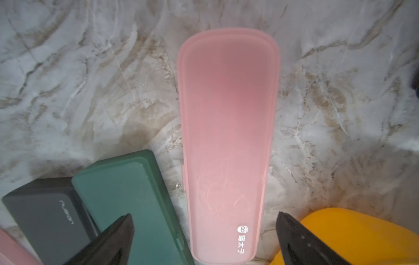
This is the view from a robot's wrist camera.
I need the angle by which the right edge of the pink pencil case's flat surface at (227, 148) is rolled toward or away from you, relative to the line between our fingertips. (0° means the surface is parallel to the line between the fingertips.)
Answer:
2 degrees toward.
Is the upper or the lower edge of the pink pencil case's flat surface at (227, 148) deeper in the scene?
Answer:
Lower.
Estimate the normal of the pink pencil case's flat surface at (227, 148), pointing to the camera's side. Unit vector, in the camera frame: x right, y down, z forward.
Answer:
[-0.01, 0.30, -0.95]
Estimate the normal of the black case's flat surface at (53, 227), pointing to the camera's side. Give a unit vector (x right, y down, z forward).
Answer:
[0.02, 0.31, -0.95]
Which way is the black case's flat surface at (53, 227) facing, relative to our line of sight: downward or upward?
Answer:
Down.
